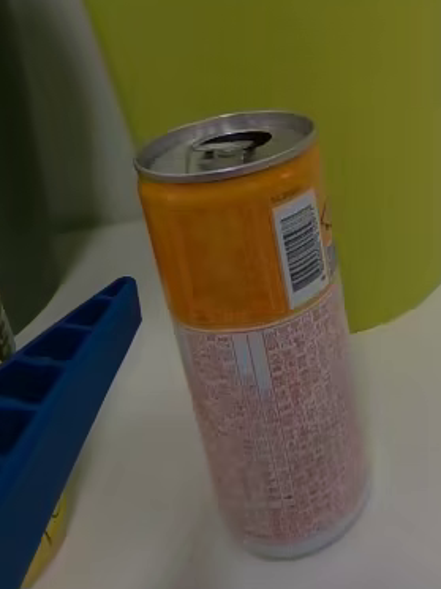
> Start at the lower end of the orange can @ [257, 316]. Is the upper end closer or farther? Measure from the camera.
closer
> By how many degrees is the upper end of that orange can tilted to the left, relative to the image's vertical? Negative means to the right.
11
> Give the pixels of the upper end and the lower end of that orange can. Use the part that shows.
[217, 117] and [305, 553]
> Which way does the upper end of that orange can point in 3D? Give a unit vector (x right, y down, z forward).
x=-0.21, y=-0.84, z=-0.49
